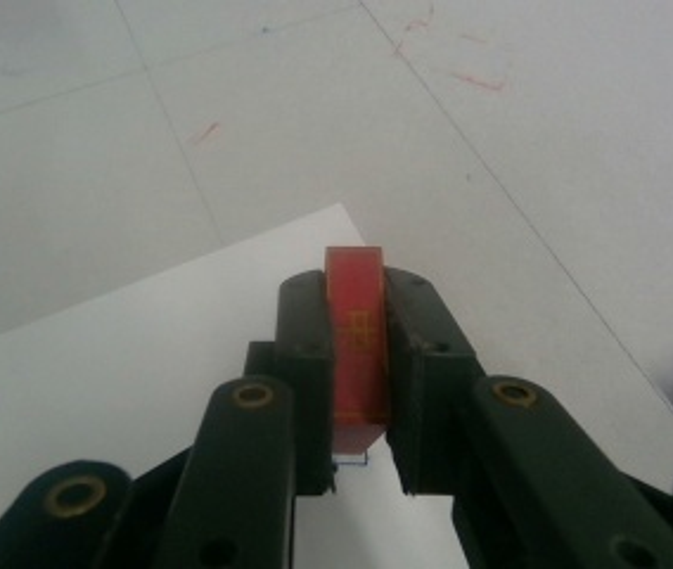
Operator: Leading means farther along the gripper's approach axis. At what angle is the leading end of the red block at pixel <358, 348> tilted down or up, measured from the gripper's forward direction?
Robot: 45 degrees up
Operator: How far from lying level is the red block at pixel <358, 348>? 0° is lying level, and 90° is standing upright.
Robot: 1 degree
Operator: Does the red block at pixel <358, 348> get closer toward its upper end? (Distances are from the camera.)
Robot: no
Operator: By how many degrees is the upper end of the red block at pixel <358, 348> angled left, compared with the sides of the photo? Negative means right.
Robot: 3
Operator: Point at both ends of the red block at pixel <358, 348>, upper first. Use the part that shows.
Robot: <353, 247> and <363, 454>
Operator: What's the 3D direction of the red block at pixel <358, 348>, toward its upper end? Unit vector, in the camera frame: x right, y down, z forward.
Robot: (-0.03, -0.89, 0.45)
